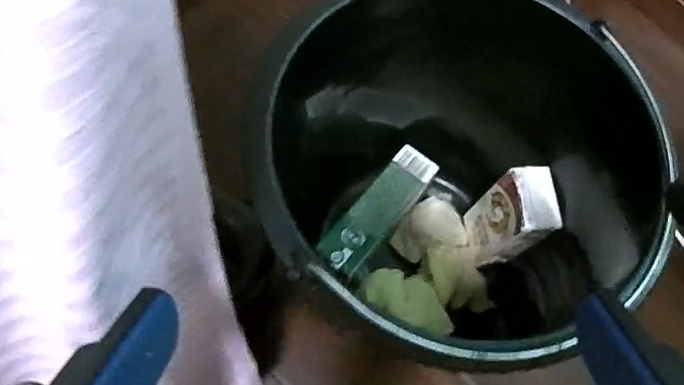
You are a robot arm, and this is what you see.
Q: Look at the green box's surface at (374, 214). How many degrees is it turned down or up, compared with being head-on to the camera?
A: Up by 14°.
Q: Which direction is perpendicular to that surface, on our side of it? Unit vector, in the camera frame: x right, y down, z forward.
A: (0.15, -0.28, -0.95)
